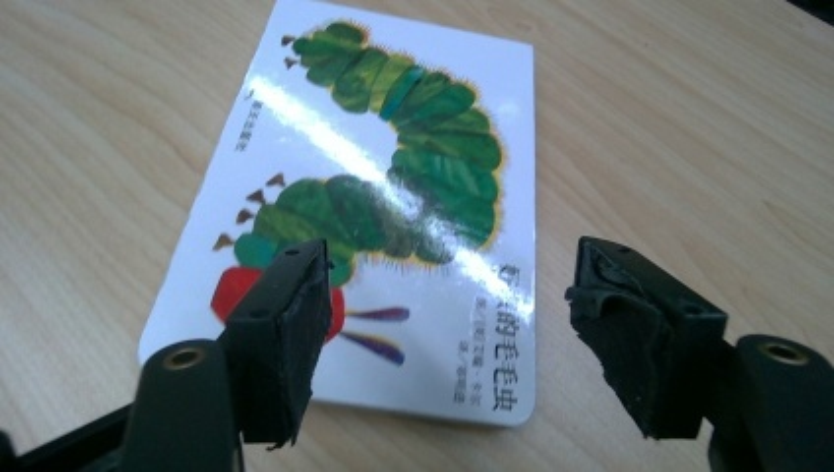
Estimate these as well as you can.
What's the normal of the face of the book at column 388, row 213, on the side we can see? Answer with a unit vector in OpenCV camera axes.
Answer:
[0.14, -0.46, -0.88]
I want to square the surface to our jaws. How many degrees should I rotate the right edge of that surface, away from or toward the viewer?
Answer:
turn it toward the viewer by 7°
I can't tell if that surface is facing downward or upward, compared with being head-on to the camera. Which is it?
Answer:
up
